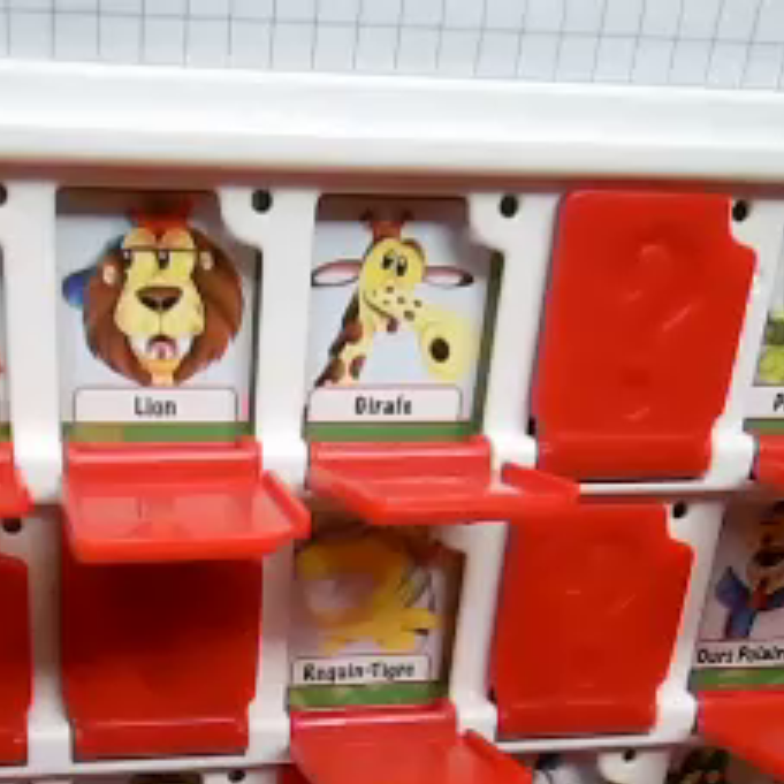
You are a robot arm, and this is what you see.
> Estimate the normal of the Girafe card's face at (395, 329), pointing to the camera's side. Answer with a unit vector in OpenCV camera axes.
x=0.30, y=0.16, z=-0.94
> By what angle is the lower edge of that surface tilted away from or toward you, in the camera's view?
Away from me by 7 deg.
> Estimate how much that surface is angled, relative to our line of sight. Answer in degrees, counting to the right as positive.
18
